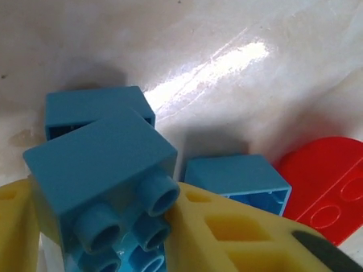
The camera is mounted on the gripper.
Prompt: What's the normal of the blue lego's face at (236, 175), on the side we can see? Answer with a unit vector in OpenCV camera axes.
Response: (0.13, -0.84, -0.53)

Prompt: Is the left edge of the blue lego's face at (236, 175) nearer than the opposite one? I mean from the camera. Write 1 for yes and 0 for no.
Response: 1

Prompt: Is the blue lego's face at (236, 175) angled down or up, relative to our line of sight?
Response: up

